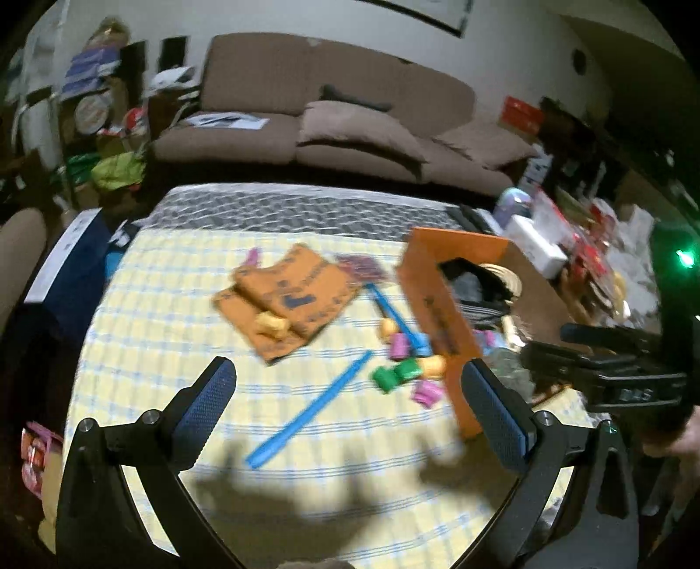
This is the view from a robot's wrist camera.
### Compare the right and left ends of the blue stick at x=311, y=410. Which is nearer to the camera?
left

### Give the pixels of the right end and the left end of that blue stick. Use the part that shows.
x=371, y=351 and x=249, y=465

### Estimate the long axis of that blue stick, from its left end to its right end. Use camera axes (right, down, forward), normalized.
(0.62, -0.46, 0.64)

